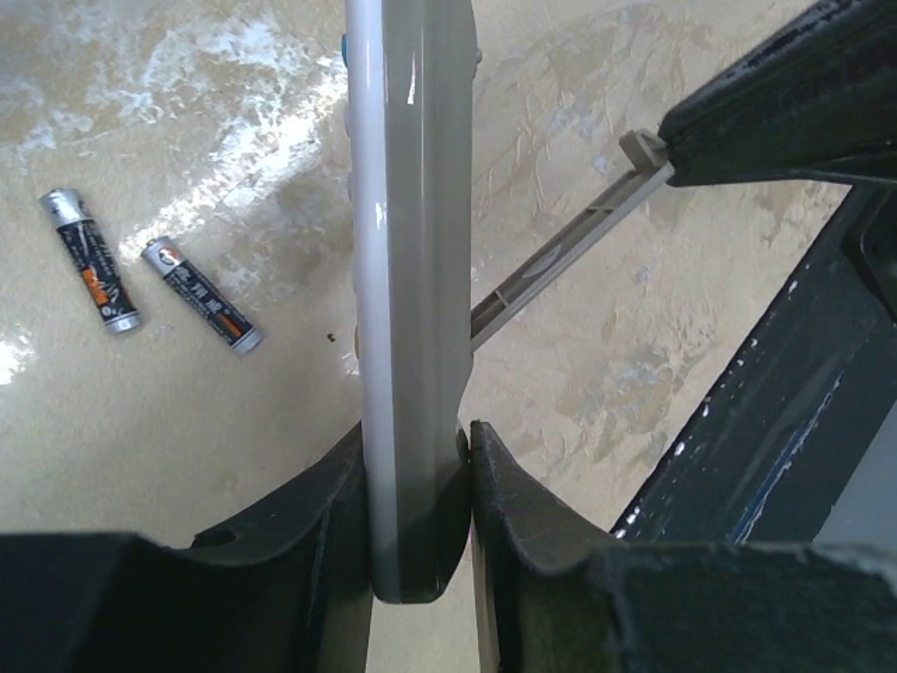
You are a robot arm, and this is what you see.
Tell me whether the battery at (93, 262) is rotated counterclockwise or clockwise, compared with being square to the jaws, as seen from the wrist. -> Counterclockwise
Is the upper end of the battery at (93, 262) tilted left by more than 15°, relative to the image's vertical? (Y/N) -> Y
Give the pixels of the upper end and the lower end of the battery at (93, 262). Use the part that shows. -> (56, 188) and (126, 331)
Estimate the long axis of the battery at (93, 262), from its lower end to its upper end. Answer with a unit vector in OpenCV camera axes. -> x=-0.35, y=-0.92, z=-0.18
